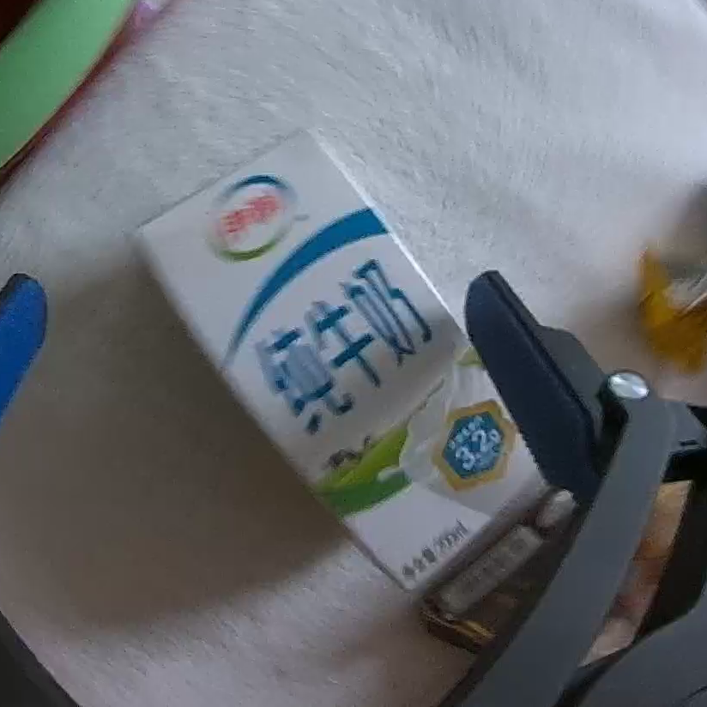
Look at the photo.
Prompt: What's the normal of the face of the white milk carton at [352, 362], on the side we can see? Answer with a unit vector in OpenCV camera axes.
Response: [0.30, 0.01, -0.95]

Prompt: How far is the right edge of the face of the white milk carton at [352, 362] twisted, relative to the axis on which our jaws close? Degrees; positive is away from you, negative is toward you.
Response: 6

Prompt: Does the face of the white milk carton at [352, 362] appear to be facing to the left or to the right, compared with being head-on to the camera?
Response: Right

